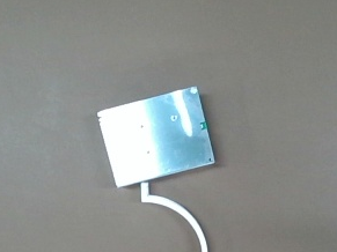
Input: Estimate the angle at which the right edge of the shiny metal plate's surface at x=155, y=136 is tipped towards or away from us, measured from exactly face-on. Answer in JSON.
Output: {"direction": "towards", "degrees": 4}
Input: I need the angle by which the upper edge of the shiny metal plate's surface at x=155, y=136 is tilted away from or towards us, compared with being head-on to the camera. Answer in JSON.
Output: {"direction": "away", "degrees": 5}
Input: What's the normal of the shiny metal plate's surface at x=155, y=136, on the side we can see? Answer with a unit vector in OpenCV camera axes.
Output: [-0.04, -0.11, -0.99]
